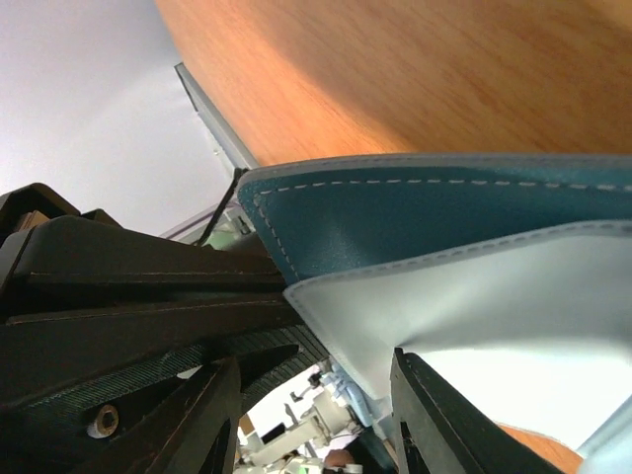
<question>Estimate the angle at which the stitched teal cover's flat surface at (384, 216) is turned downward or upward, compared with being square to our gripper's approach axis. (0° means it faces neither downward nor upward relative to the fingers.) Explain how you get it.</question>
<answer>Normal (right, down, forward): [-0.22, 0.71, -0.67]
Fingers: [0.00, -0.44, 0.90]
Result: 20° downward</answer>
